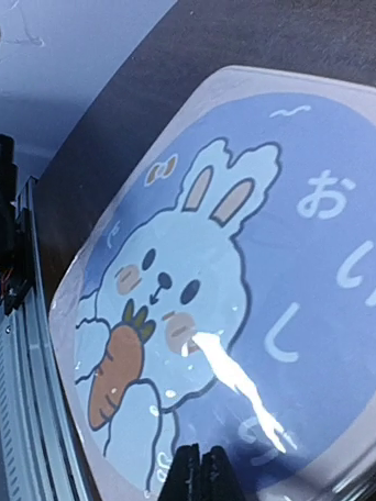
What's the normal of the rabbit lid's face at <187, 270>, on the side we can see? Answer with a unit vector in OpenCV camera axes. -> [-0.69, -0.40, -0.61]
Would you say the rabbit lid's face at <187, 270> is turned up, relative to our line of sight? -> Yep
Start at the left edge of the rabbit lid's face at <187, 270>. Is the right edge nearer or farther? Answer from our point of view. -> Nearer
